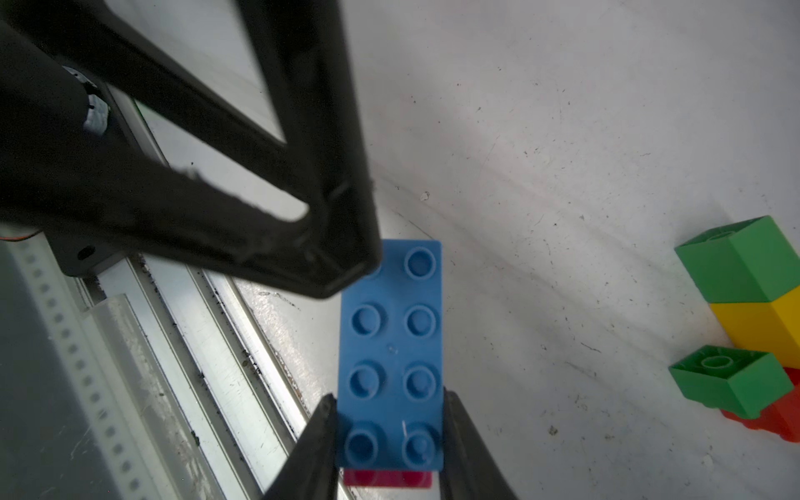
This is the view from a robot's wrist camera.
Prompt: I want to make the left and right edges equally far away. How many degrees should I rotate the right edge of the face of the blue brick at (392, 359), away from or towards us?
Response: turn it towards us by 1°

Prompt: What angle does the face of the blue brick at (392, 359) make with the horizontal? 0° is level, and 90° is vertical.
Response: 1°

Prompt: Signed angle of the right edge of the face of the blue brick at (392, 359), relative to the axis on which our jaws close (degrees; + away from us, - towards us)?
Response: 1

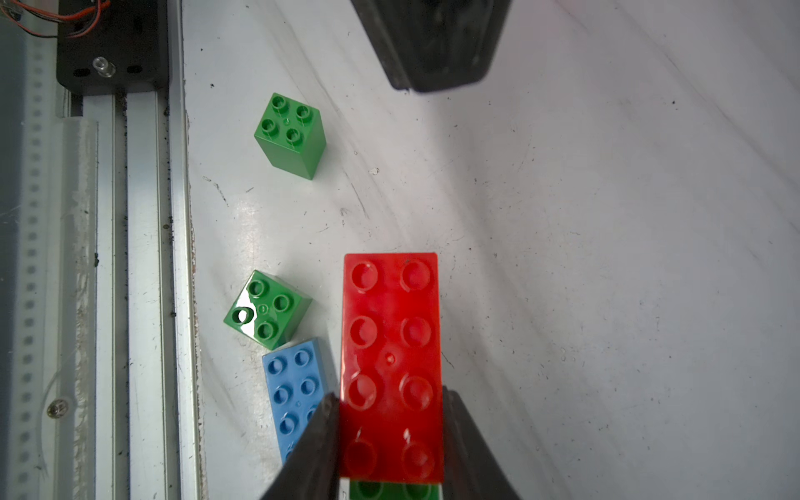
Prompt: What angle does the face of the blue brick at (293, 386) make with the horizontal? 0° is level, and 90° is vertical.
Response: 2°

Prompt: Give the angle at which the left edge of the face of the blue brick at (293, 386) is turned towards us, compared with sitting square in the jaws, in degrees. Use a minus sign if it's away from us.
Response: 8

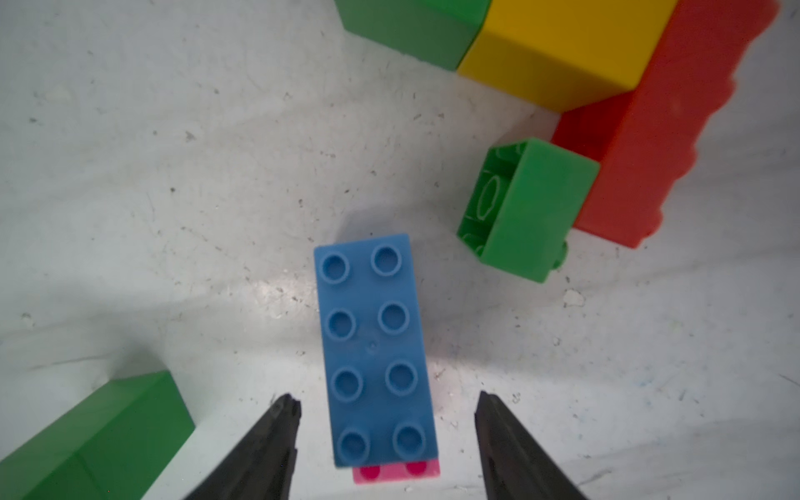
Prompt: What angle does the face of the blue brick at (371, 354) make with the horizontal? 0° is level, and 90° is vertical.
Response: 17°

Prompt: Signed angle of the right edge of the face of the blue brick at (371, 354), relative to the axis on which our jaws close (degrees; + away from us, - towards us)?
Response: -3

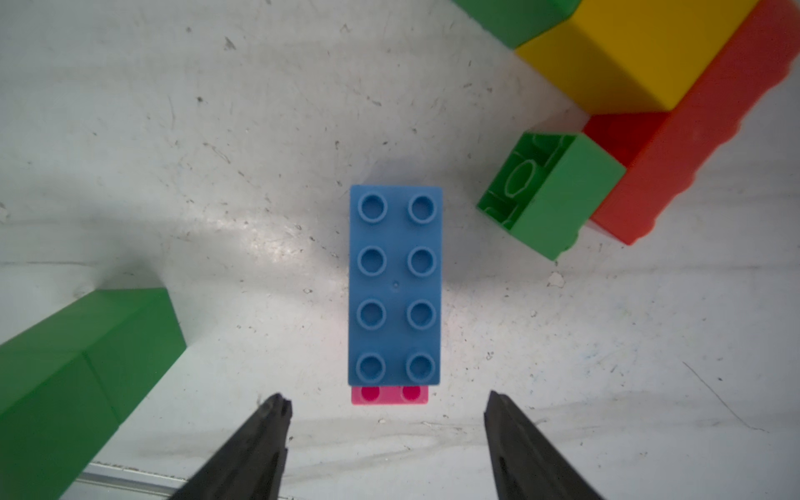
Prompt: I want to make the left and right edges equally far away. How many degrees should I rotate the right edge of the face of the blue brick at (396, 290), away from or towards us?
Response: turn it towards us by 5°

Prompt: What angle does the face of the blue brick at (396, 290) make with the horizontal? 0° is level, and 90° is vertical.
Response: 18°

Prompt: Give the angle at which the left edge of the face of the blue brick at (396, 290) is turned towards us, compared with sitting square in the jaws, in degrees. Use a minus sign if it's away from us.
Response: 4

